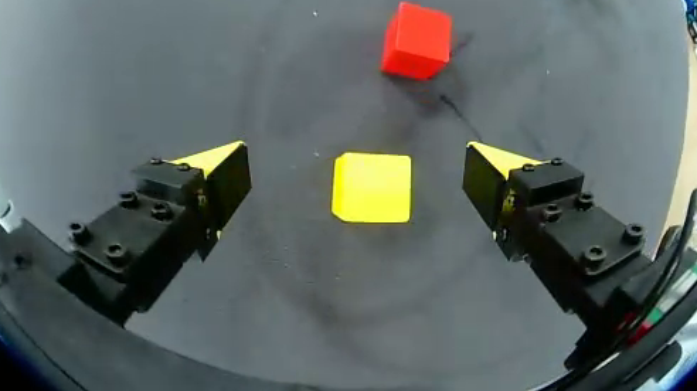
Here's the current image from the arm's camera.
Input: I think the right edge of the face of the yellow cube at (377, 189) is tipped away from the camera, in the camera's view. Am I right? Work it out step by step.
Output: Normal (right, down, forward): x=0.17, y=0.01, z=-0.99
Result: yes
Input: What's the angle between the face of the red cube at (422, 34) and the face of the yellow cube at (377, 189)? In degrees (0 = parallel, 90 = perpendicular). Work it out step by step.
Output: Normal (right, down, forward): x=0.16, y=0.06, z=-0.99
Other normal: x=0.17, y=0.01, z=-0.99
Result: 3°
